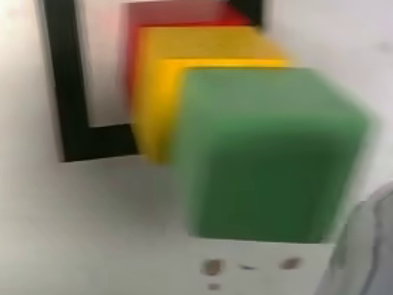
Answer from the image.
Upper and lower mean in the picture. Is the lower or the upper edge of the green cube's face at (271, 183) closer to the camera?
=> upper
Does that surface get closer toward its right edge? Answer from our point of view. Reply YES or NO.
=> NO
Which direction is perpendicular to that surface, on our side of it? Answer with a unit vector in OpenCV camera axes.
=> x=0.18, y=0.46, z=-0.87
